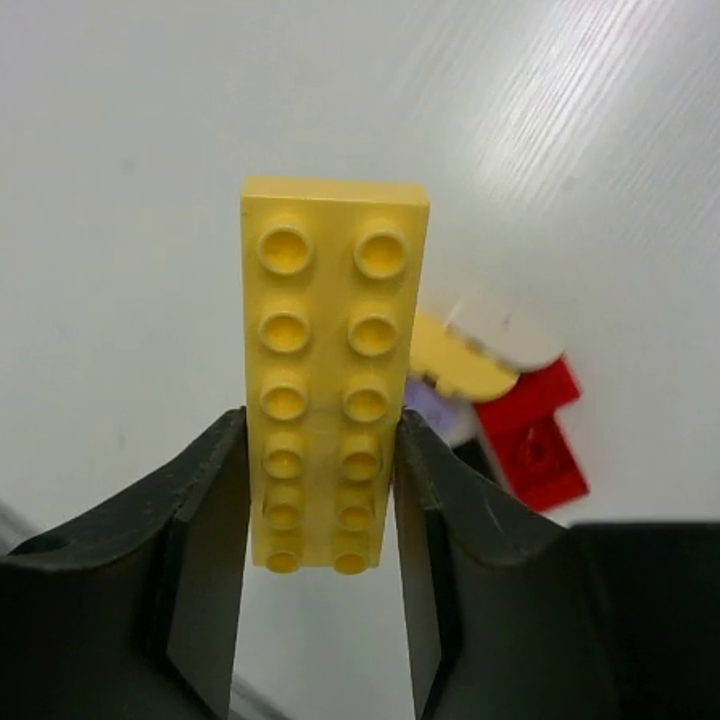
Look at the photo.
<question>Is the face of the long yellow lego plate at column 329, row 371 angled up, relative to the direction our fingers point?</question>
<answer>yep</answer>
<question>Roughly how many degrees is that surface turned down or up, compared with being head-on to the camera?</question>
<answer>34° down</answer>
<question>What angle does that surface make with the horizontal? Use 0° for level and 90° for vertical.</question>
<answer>31°</answer>
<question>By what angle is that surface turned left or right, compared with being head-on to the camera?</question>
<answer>1° right</answer>
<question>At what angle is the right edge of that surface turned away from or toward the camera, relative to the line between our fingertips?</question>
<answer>2° away</answer>
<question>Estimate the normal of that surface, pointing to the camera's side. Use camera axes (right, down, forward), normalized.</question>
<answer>x=0.06, y=0.54, z=-0.84</answer>
